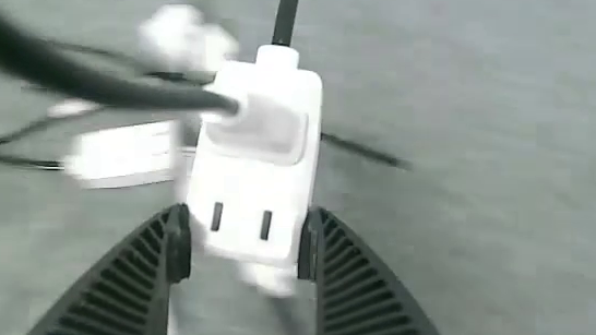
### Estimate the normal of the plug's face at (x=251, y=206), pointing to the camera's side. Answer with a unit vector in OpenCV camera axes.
(0.00, -0.18, -0.98)

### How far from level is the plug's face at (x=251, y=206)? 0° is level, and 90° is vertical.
17°.

